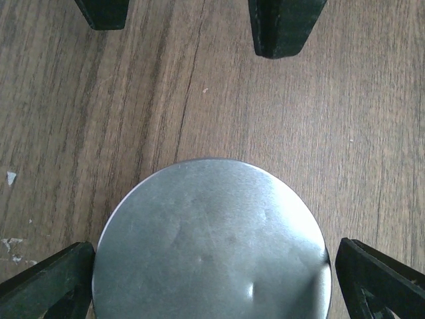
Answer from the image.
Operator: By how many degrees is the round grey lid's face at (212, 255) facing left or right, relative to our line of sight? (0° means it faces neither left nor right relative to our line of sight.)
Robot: 0°.
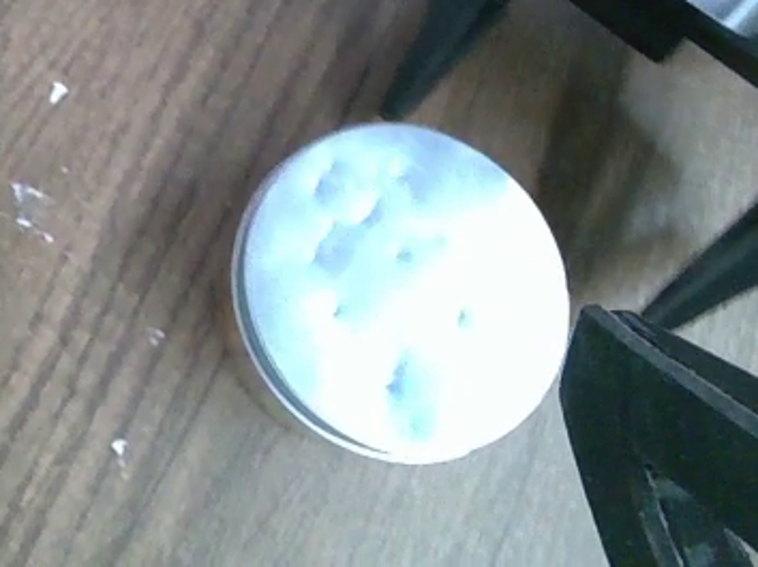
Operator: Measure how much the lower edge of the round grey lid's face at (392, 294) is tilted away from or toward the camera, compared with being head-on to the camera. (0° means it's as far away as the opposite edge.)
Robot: Toward by 10°.
